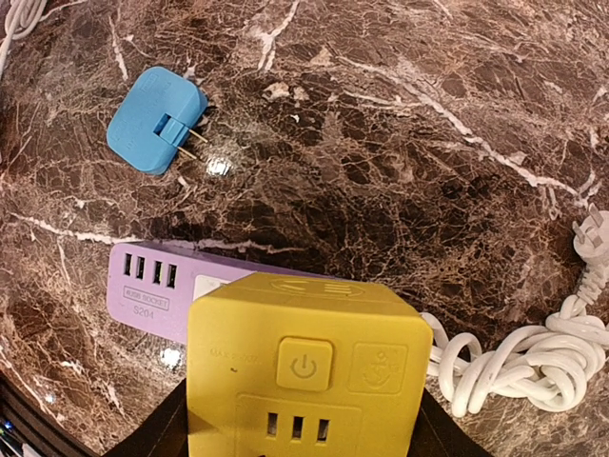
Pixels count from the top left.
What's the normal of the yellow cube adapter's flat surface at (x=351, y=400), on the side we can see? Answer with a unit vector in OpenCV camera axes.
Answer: x=-0.06, y=-0.02, z=-1.00
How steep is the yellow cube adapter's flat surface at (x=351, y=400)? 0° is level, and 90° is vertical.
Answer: 4 deg.
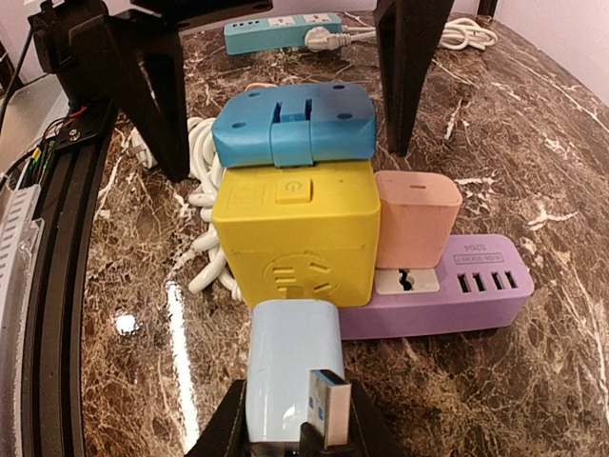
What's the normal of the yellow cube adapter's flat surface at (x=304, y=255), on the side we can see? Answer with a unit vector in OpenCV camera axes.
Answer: x=0.01, y=0.67, z=-0.74
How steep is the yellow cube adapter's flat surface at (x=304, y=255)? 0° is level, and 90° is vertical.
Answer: 76 deg.
